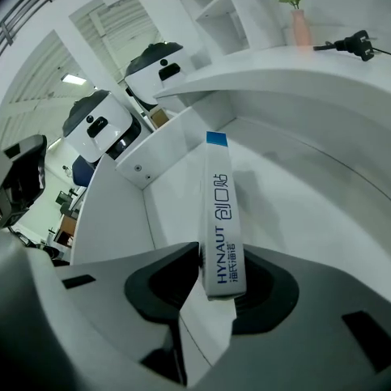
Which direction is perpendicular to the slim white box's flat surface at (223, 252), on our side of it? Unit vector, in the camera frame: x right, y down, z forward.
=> [-0.03, -0.49, -0.87]
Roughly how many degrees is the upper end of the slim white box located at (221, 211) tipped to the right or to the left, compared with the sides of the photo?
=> 3 degrees left
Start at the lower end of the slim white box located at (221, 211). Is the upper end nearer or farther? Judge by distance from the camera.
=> farther
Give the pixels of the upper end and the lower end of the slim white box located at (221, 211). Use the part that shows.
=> (217, 130) and (224, 299)
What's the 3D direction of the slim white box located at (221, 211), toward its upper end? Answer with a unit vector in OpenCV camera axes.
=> [0.06, -0.88, 0.47]
